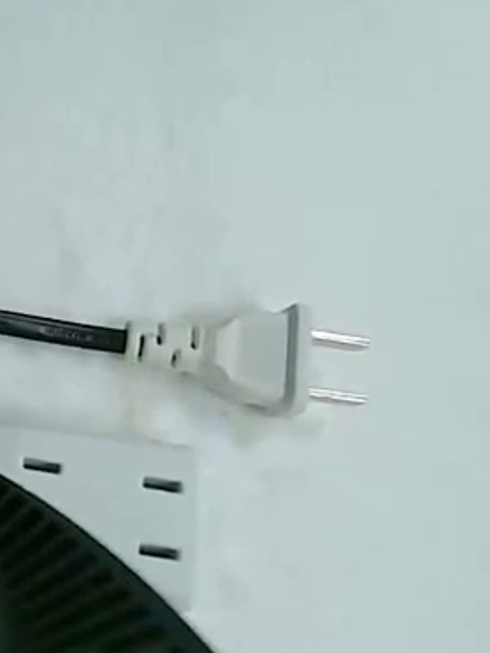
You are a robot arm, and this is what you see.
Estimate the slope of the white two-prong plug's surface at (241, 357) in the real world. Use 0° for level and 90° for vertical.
16 deg

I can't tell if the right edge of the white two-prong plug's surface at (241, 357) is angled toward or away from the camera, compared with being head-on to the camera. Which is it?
away

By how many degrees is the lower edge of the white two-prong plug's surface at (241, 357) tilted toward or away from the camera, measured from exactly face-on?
8 deg toward

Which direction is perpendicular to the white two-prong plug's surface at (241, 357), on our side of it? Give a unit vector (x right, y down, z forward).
x=0.29, y=-0.16, z=-0.94

